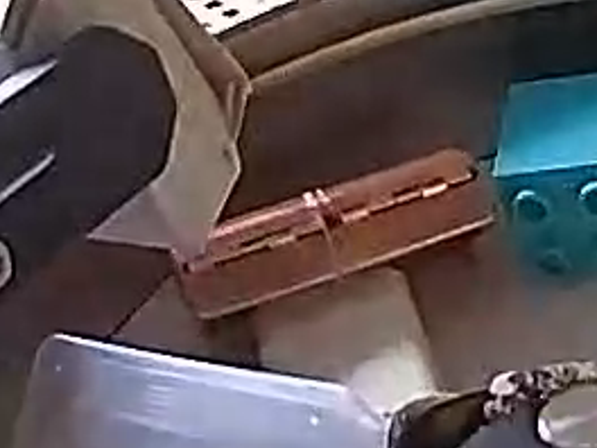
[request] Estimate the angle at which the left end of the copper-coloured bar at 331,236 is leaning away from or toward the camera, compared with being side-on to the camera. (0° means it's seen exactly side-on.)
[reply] Toward by 8°
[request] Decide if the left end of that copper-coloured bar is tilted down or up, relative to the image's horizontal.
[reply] Down
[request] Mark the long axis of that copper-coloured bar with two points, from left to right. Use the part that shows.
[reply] 180,290 and 482,181
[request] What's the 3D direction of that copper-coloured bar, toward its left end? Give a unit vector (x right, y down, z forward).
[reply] x=-0.93, y=0.34, z=-0.11
